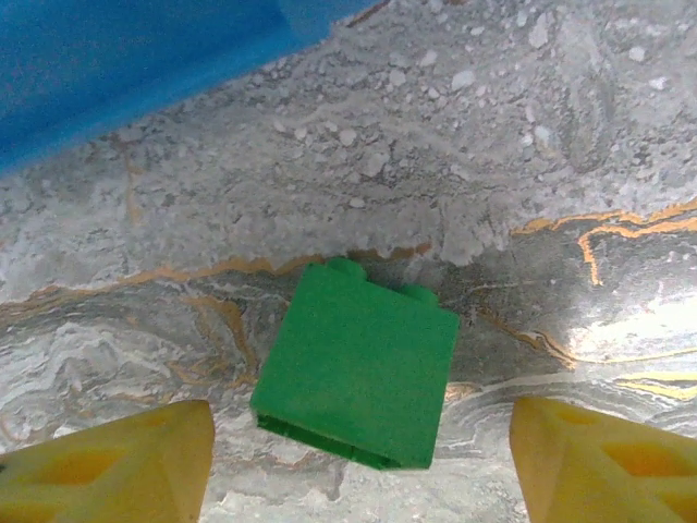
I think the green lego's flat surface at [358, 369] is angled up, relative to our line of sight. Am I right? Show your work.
Normal (right, down, forward): [0.17, -0.44, -0.88]
Result: Yep.

